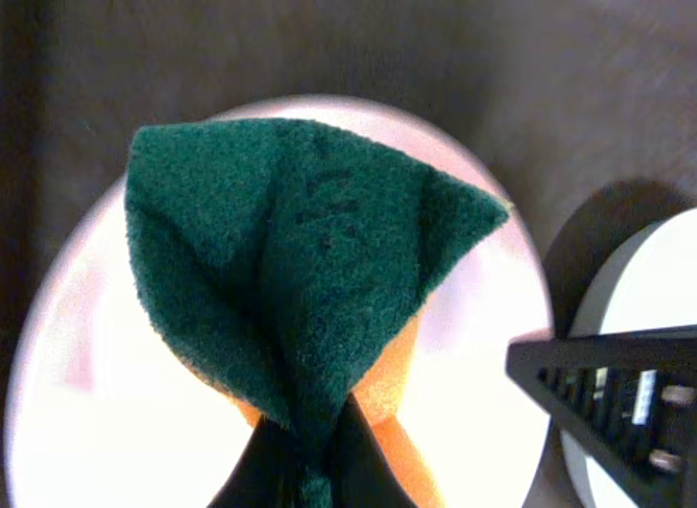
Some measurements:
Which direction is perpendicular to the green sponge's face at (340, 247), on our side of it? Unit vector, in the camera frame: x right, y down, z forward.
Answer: x=0.09, y=-0.15, z=-0.99
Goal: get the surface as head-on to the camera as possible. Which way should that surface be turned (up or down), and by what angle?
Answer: turn it 9 degrees down
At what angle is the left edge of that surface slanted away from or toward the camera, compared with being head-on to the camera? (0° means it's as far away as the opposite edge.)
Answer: 4 degrees toward
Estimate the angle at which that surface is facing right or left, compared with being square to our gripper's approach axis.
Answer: 1 degree right
